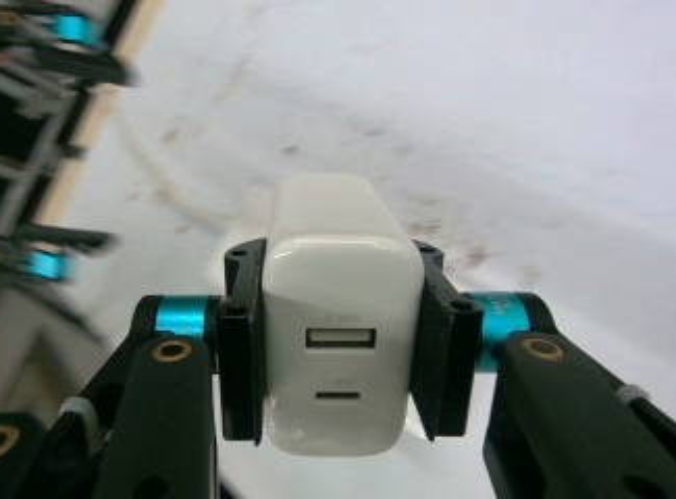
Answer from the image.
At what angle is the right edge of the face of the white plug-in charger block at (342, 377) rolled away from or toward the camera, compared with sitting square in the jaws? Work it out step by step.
Normal (right, down, forward): (0.11, 0.32, -0.94)
Line between the fingertips: (0.99, 0.01, 0.13)
Result: 0 degrees
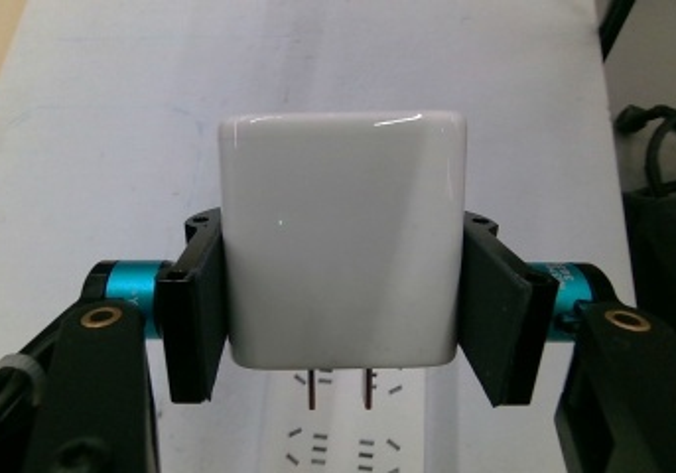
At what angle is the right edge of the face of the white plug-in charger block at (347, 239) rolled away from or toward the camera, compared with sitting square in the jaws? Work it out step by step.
Normal (right, down, forward): (0.07, 0.21, -0.98)
Line between the fingertips: (1.00, 0.00, 0.09)
Result: 1 degree toward
